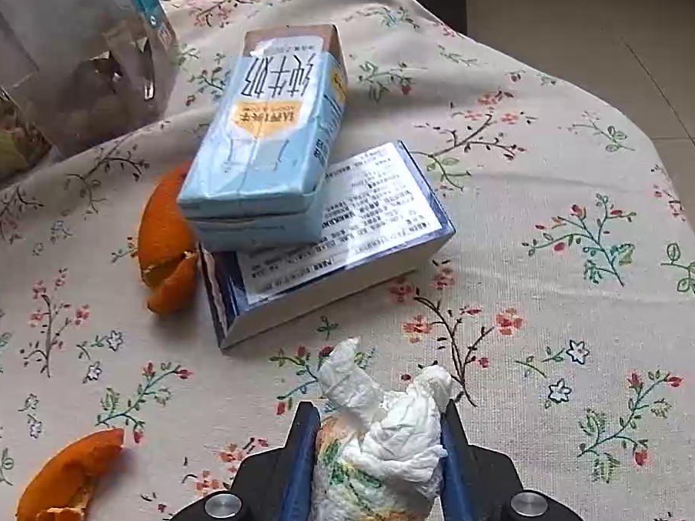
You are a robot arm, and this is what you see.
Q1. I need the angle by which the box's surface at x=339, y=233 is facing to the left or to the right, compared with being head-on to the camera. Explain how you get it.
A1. Normal (right, down, forward): x=-0.19, y=-0.53, z=-0.83
Result: left by 15 degrees

